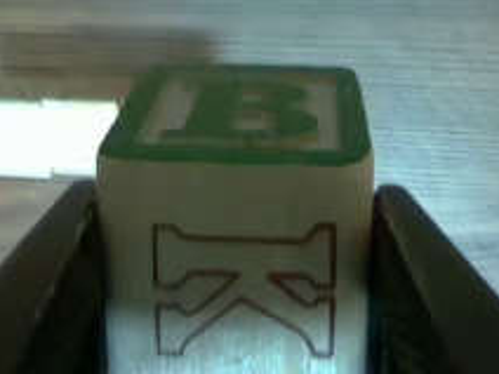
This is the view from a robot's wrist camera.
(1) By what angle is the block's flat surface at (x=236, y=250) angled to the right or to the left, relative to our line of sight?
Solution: left by 3 degrees
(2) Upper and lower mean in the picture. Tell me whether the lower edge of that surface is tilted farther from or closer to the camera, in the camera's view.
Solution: farther
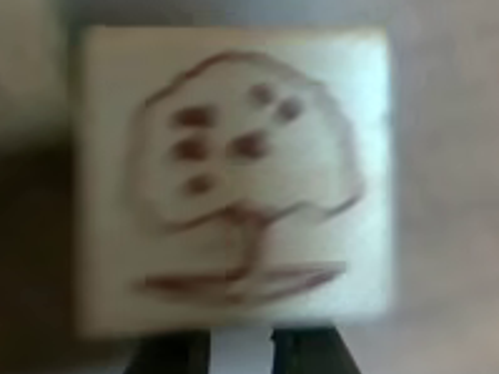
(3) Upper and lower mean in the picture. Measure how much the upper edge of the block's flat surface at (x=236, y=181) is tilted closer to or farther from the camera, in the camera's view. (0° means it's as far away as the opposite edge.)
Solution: closer by 7 degrees
